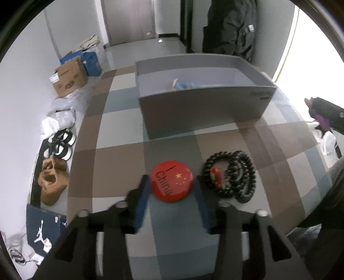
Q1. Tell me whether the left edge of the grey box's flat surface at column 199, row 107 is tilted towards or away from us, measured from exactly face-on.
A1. Towards us

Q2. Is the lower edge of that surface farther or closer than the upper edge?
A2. Farther

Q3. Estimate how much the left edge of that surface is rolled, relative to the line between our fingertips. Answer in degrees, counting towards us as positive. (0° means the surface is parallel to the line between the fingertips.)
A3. 14

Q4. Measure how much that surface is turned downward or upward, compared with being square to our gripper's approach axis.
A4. Downward by 43°

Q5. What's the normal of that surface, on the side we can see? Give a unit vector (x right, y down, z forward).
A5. x=0.25, y=0.80, z=-0.55

